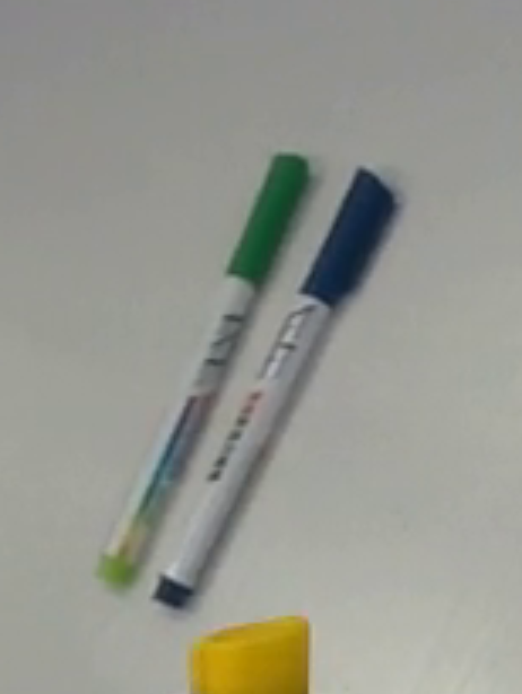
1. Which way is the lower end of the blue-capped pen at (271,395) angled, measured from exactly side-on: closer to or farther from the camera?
closer
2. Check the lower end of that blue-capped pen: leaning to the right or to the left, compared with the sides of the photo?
left
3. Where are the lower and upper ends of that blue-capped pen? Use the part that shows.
(167,603) and (379,178)
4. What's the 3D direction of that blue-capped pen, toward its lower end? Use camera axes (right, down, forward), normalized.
x=-0.45, y=0.88, z=-0.18
